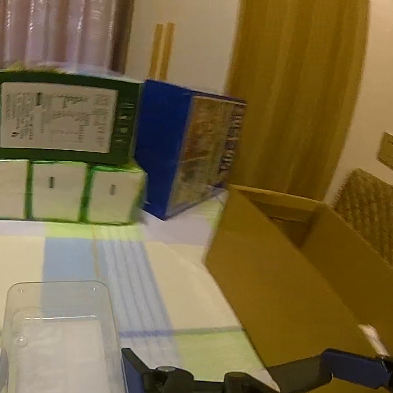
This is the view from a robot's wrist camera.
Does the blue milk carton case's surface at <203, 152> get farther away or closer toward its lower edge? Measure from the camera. Farther away.
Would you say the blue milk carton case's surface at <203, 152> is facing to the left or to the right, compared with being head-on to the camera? Right.
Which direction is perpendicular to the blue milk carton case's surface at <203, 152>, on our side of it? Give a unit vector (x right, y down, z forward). (0.85, 0.40, -0.35)
